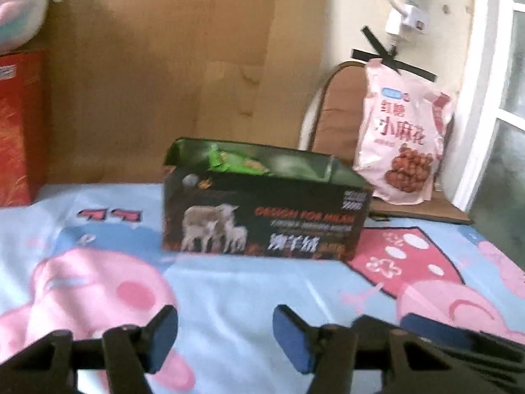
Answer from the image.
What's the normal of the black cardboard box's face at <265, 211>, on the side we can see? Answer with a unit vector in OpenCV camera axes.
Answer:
[0.16, 0.37, -0.91]
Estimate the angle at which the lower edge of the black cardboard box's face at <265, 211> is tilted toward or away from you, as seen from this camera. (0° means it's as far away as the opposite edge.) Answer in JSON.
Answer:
{"direction": "away", "degrees": 25}
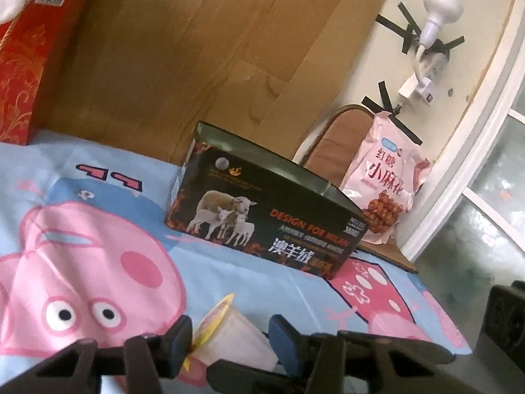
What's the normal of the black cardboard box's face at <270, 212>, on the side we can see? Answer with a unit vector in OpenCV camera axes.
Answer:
[0.22, 0.40, -0.89]
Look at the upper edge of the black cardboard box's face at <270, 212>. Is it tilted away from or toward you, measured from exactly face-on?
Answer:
toward
